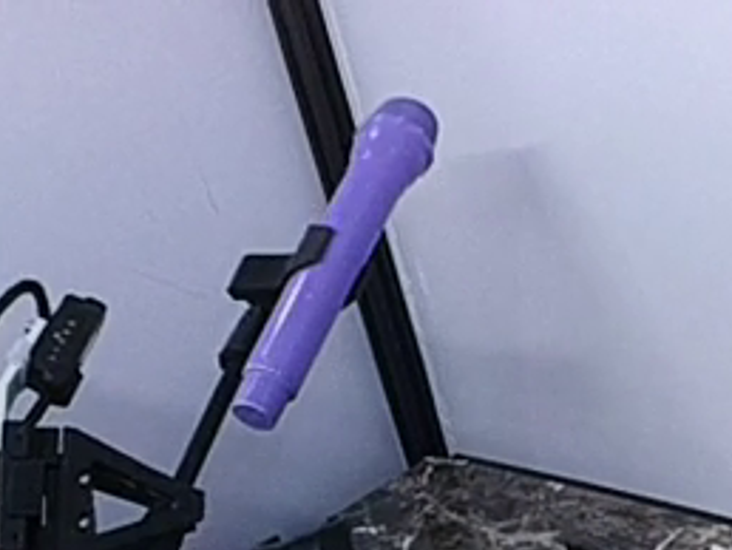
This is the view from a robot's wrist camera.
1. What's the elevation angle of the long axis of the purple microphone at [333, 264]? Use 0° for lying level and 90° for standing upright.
32 degrees.
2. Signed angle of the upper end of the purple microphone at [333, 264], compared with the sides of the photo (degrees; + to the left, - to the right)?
-28
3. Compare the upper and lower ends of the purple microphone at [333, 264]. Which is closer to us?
Lower.
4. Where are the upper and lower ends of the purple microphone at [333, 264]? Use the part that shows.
[423, 104] and [251, 426]
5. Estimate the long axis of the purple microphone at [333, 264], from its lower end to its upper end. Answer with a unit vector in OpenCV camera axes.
(0.38, -0.78, 0.50)
